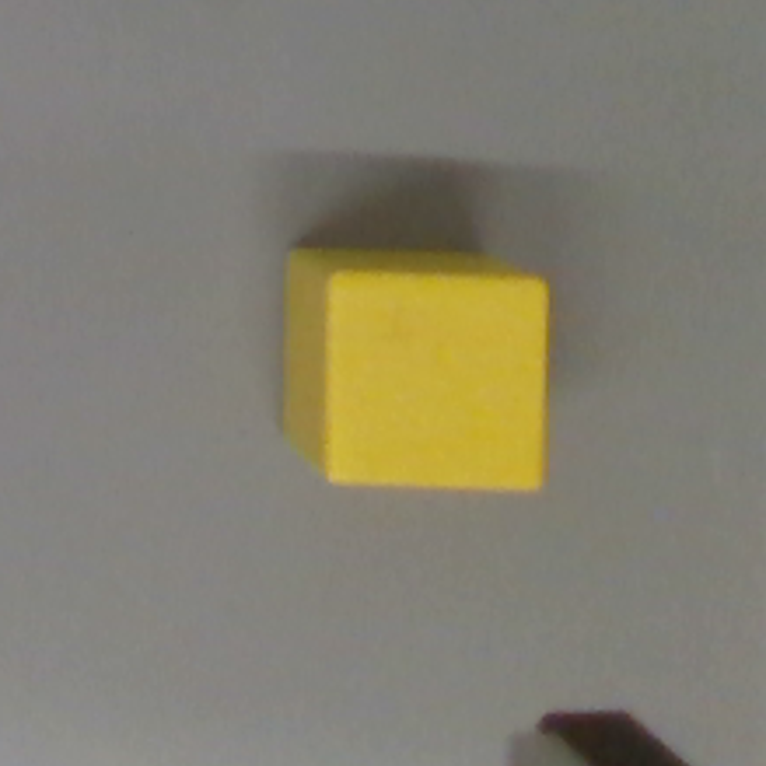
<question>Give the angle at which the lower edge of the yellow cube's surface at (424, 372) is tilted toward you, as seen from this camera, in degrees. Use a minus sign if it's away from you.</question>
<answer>-6</answer>
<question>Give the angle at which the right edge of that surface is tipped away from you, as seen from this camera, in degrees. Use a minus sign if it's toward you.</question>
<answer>14</answer>
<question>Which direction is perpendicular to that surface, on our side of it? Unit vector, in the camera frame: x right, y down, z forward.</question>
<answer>x=0.22, y=0.11, z=-0.97</answer>
